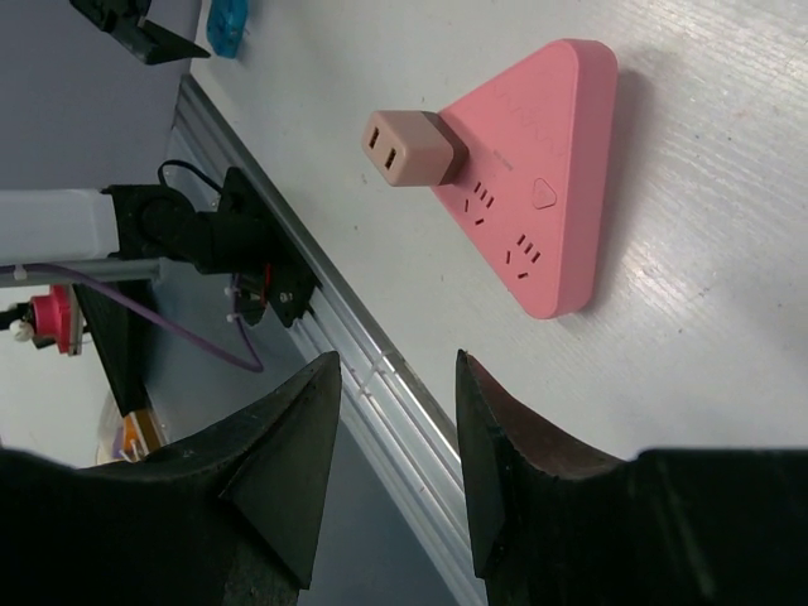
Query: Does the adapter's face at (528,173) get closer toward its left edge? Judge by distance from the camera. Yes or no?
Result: no
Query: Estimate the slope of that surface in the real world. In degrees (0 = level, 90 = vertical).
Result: 11 degrees
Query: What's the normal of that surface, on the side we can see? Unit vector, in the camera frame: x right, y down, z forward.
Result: x=-0.80, y=0.22, z=-0.56
